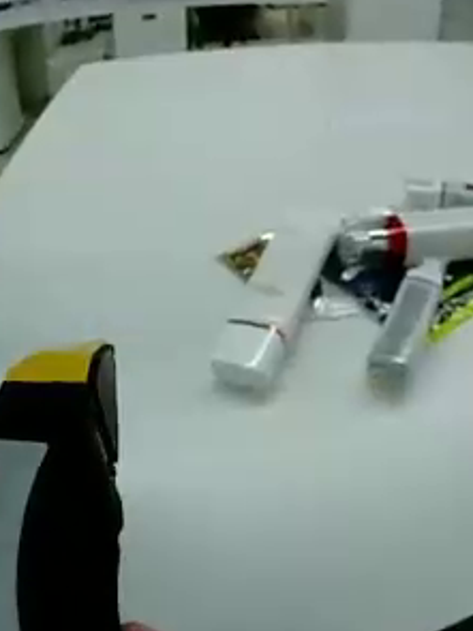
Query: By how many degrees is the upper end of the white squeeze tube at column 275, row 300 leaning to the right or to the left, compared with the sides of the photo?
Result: 26 deg right
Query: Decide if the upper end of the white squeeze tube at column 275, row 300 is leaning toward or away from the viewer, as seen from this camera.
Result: Away
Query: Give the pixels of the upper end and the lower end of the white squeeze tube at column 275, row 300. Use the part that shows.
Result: column 318, row 211 and column 233, row 388
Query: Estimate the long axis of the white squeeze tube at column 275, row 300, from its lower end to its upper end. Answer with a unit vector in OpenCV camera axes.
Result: (0.39, -0.70, 0.60)
